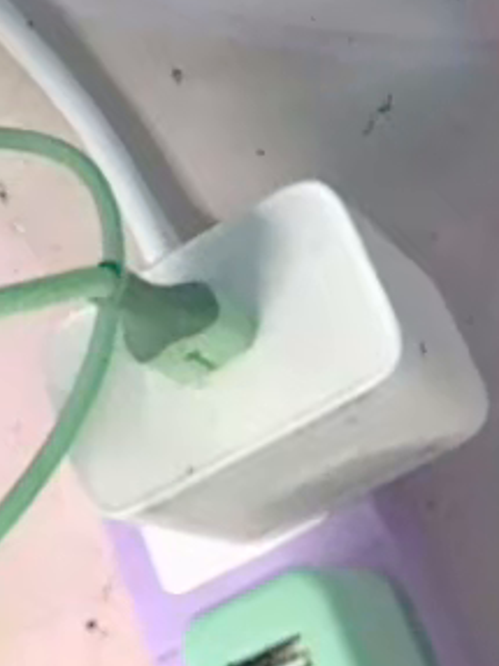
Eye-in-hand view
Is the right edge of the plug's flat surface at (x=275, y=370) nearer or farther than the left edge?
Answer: nearer
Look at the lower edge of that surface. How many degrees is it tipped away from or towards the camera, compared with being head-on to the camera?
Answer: towards the camera by 6 deg
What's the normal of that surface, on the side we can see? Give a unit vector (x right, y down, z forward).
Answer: (-0.34, -0.12, -0.93)
